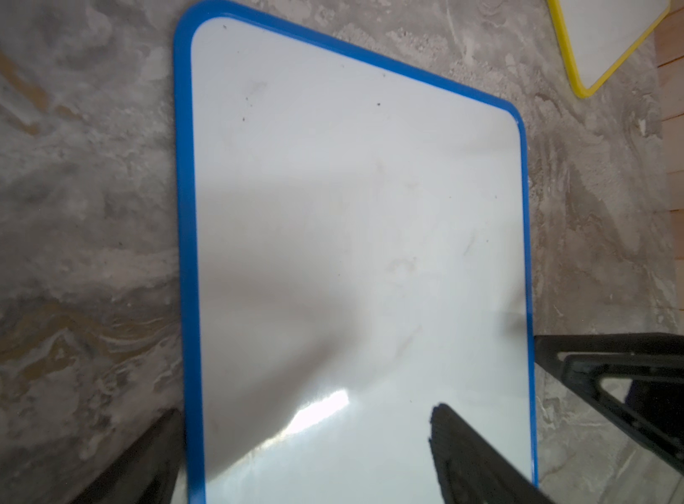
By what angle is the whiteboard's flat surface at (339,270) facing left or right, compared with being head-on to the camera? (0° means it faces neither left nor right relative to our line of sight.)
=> 33° right.
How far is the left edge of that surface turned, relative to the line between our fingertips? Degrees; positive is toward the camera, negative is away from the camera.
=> 27
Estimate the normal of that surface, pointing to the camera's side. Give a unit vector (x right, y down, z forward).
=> x=0.55, y=-0.03, z=-0.84
